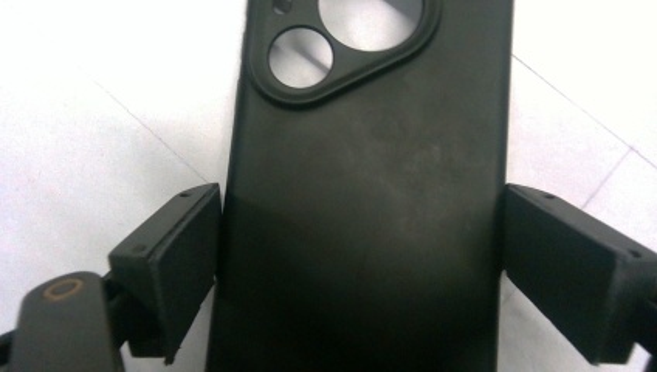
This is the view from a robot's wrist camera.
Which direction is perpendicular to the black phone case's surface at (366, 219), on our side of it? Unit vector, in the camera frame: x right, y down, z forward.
x=-0.03, y=-0.06, z=-1.00
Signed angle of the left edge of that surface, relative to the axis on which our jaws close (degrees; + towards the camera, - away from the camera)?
-2
